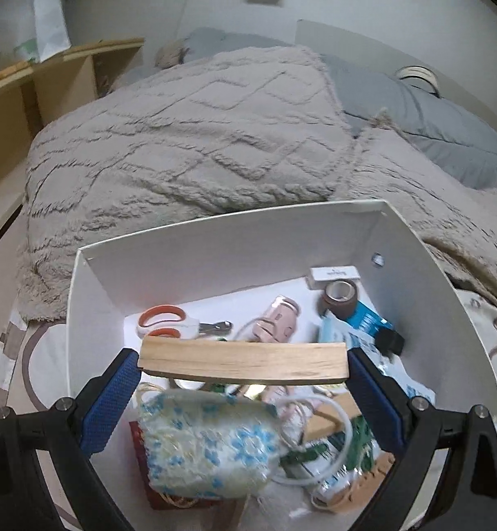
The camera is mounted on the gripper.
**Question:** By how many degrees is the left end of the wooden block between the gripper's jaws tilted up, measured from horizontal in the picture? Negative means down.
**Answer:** 3

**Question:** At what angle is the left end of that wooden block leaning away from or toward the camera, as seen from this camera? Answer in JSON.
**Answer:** {"direction": "away", "degrees": 3}

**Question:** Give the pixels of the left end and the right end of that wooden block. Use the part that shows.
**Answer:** (139, 354) and (348, 363)

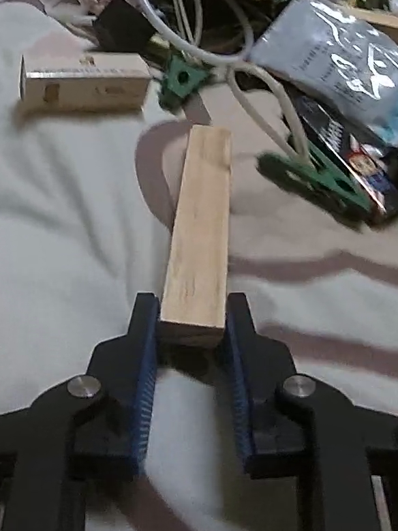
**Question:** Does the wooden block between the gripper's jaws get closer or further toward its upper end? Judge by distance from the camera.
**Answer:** Further.

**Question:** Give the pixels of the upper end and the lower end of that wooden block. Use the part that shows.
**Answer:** (210, 125) and (190, 347)

